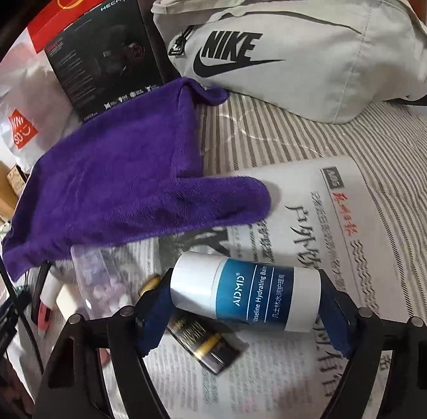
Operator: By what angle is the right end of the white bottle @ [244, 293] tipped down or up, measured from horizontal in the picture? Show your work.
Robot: Ends: right [319, 305]; left [172, 274]
Result: Down by 12 degrees
